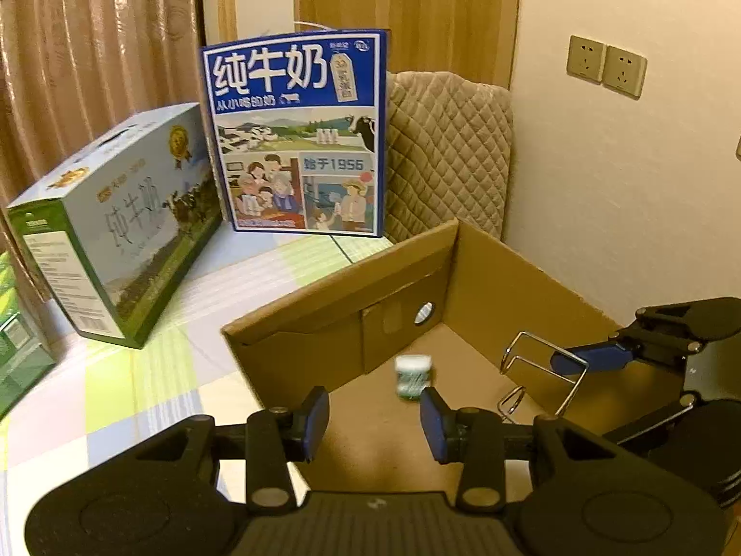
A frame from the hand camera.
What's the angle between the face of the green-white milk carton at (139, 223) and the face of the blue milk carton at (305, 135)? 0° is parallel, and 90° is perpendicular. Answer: 89°
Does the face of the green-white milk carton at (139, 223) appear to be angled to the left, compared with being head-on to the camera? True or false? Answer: false
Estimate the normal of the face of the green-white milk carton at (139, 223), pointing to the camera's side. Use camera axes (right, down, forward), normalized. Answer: [0.99, 0.07, -0.08]
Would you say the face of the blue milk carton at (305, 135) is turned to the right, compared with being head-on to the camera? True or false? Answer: false
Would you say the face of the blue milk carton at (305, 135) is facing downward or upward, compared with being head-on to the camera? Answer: down
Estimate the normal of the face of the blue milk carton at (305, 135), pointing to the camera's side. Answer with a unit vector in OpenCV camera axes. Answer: [-0.12, 0.65, -0.75]
